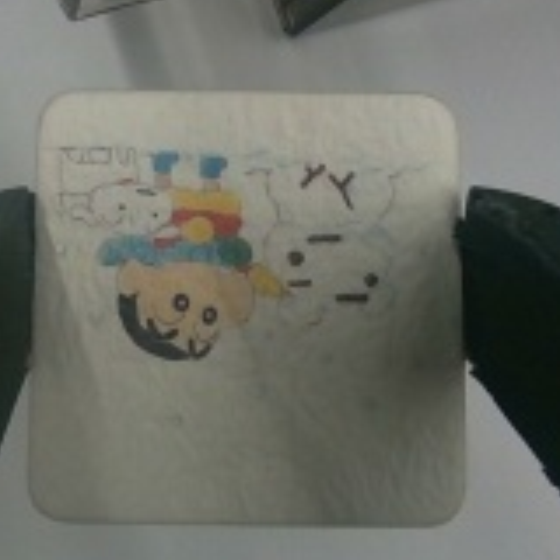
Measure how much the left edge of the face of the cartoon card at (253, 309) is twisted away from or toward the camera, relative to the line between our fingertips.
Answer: 1 deg away.
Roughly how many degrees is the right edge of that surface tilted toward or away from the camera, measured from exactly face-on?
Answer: 5 deg away.
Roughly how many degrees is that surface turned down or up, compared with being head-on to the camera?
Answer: 3 deg down.
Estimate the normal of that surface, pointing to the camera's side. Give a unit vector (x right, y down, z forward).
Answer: x=0.13, y=0.01, z=-0.99
